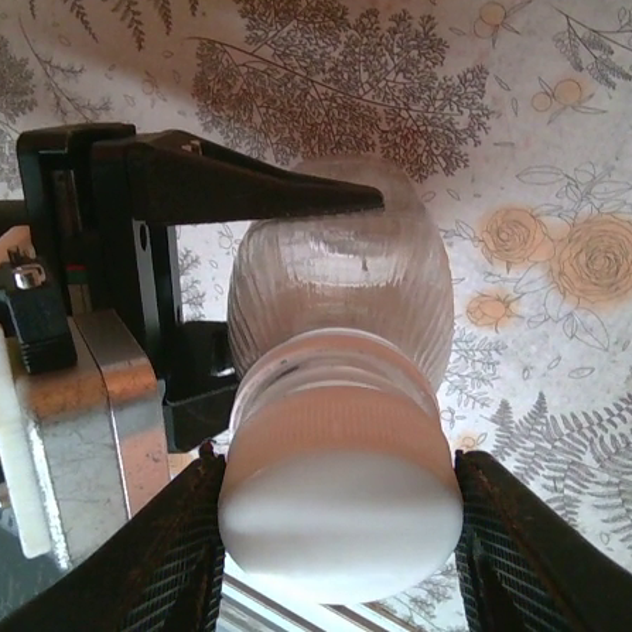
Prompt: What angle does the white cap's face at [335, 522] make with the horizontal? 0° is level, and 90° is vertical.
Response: 19 degrees

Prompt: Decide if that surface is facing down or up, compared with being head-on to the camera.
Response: down

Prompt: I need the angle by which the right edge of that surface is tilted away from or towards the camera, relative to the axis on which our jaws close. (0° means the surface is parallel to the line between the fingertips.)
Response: away from the camera by 1 degree

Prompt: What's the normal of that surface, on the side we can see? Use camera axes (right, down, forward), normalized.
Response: [-0.01, 0.42, -0.91]

